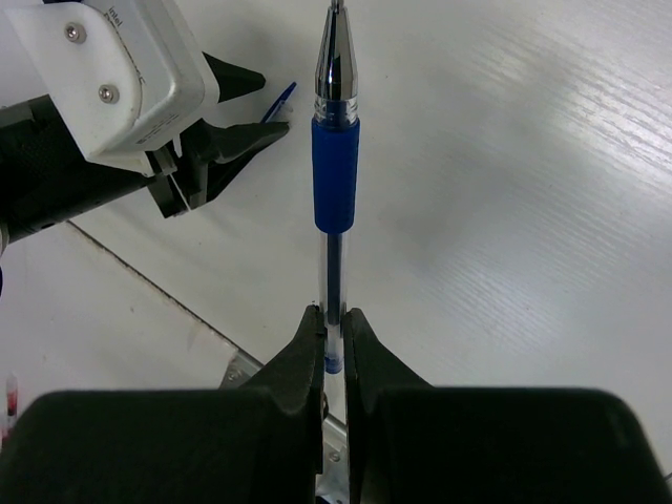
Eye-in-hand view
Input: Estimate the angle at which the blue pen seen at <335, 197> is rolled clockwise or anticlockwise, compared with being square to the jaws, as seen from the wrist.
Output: clockwise by 2 degrees
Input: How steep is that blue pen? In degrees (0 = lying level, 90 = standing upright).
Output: 23 degrees
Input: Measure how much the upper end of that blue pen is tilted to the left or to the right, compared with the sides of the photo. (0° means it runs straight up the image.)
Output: to the right by 1 degree
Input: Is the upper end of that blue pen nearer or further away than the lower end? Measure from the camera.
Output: nearer
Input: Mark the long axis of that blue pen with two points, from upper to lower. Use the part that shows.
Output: <338, 0> and <332, 373>
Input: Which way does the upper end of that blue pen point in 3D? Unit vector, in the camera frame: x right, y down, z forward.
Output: (0.02, -0.68, -0.73)
